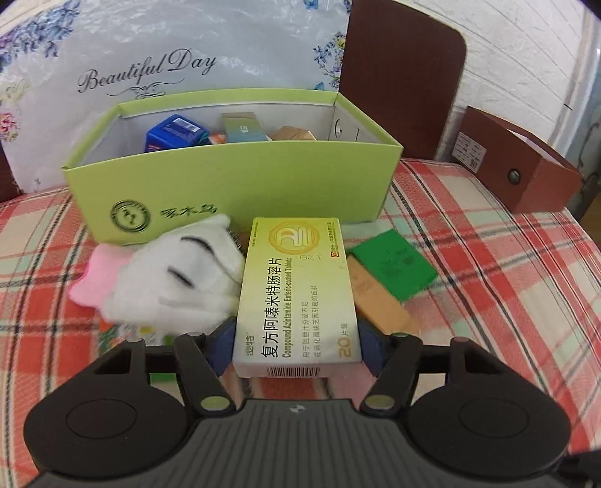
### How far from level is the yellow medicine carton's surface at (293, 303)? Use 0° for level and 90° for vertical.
8 degrees.

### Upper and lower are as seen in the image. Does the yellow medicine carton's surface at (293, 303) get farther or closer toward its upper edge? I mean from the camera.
Farther.

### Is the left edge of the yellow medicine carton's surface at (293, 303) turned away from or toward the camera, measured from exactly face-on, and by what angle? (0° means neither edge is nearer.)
2 degrees away.

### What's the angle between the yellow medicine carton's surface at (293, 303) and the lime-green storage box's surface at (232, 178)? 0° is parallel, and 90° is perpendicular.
86 degrees.

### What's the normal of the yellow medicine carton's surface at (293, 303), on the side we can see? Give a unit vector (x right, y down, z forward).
(-0.01, -0.70, -0.71)

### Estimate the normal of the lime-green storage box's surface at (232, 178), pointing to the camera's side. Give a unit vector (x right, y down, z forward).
(0.24, 0.74, -0.63)

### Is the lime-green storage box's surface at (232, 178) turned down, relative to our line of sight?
Yes.

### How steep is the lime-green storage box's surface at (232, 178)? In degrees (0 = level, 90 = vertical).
90 degrees.

